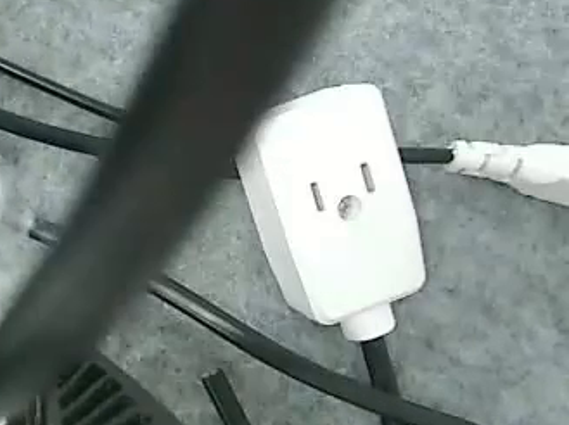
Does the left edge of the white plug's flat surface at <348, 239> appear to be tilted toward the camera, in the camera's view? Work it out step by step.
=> Normal (right, down, forward): [0.40, 0.07, -0.91]
Result: yes
